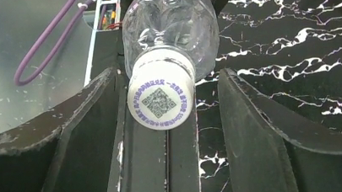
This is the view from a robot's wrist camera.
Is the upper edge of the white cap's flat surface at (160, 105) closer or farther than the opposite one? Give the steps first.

Normal (right, down, forward): (-0.02, 0.61, -0.79)
Result: closer

